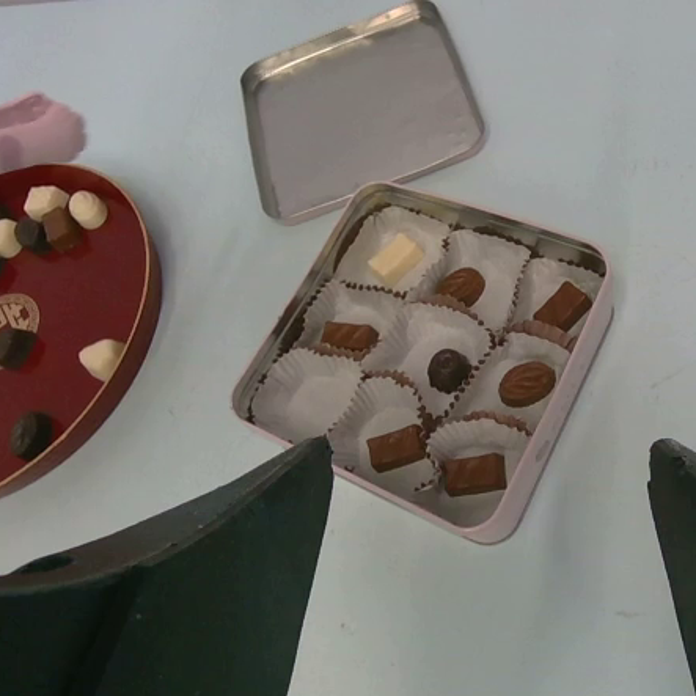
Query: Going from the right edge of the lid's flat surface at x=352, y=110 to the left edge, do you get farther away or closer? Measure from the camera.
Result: farther away
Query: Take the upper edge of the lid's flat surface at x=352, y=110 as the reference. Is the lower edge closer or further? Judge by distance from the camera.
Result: closer
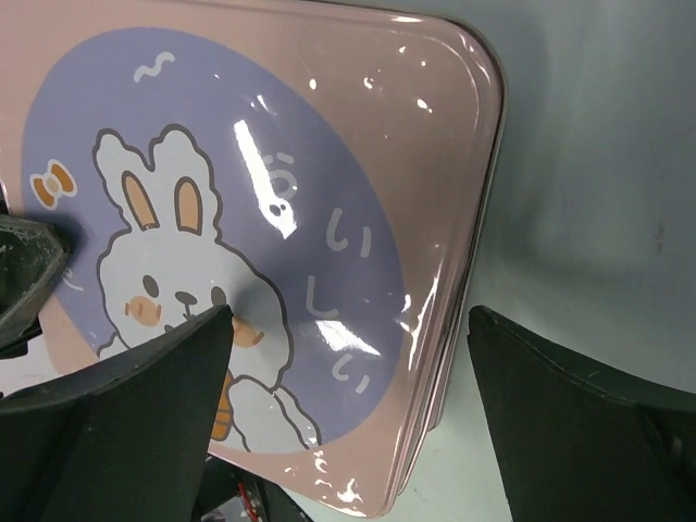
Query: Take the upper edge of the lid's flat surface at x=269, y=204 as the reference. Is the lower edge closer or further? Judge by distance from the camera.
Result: further
